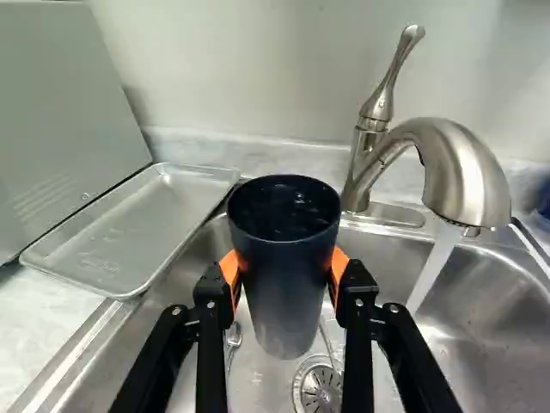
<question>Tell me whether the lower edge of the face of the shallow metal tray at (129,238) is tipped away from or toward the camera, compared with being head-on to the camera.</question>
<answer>toward</answer>
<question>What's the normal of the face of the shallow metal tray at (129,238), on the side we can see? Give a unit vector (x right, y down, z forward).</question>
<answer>(-0.02, -0.81, -0.59)</answer>
